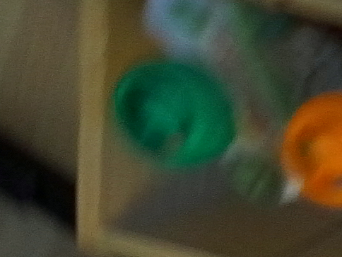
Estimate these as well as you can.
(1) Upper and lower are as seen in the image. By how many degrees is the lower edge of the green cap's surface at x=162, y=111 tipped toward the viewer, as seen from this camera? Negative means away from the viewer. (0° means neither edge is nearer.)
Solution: -8
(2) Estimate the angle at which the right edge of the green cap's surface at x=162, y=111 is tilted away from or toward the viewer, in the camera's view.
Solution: Toward by 31 degrees.
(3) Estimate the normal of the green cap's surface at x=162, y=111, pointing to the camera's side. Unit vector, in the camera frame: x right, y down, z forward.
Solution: [-0.50, 0.14, -0.85]
